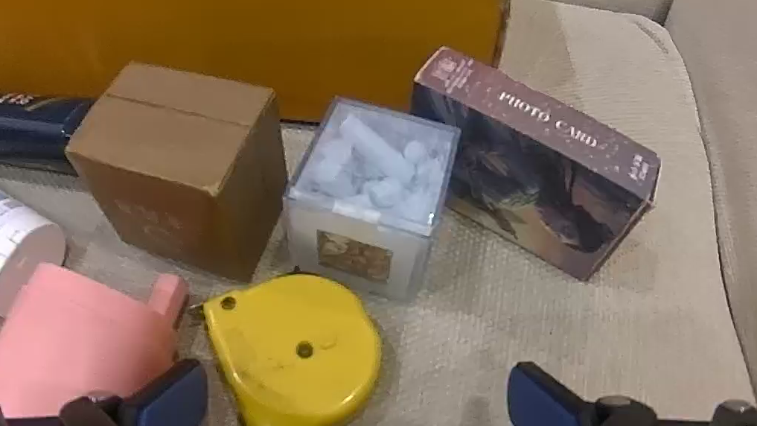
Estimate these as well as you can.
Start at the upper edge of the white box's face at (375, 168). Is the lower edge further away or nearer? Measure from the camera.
nearer

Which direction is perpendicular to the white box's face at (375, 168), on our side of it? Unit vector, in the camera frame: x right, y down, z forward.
[0.06, -0.56, -0.82]

